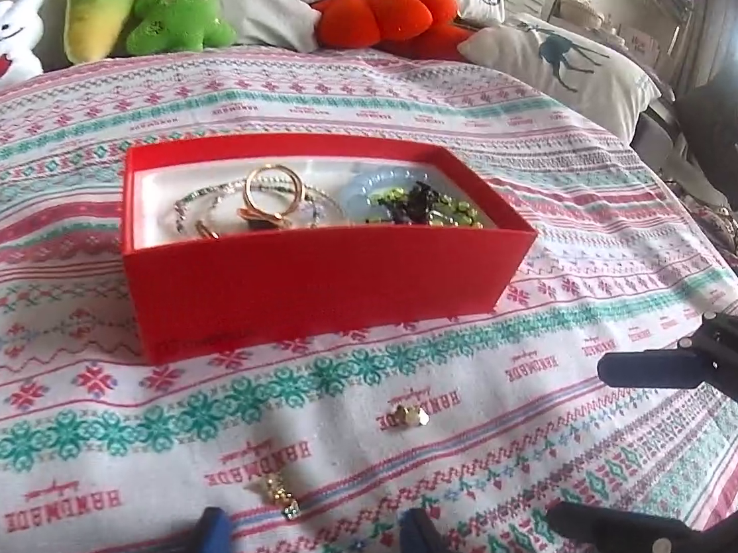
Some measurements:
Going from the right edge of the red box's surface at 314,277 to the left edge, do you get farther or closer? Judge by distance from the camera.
Closer.

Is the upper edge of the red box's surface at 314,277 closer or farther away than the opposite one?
Closer.

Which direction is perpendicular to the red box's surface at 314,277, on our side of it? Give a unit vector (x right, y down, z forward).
(0.40, 0.65, -0.65)

